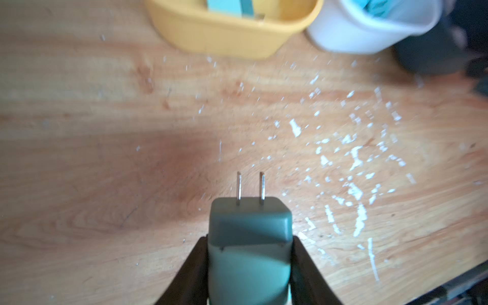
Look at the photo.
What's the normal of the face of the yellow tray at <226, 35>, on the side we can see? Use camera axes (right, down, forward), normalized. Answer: [0.00, 0.99, 0.11]
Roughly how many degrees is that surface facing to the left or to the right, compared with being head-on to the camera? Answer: Left by 3 deg
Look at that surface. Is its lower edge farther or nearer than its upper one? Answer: Farther
